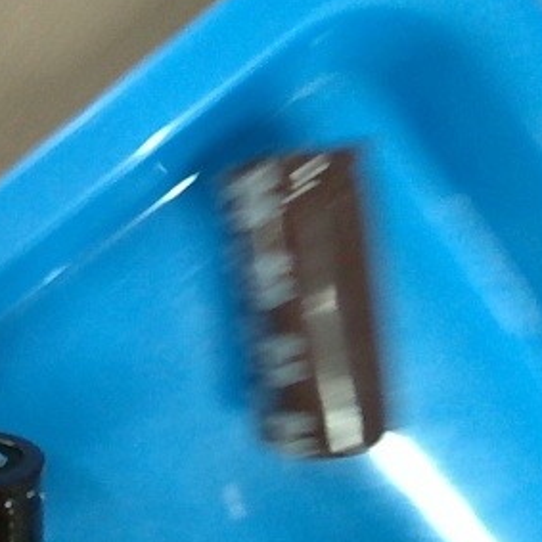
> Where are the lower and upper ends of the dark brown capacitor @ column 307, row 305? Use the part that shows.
column 326, row 455 and column 287, row 154
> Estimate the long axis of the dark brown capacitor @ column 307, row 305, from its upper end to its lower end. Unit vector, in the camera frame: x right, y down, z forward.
[0.14, 0.98, 0.14]
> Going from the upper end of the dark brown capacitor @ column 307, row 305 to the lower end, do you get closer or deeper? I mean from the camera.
Deeper.
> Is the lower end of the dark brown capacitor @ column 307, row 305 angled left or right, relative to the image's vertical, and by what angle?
7° right.
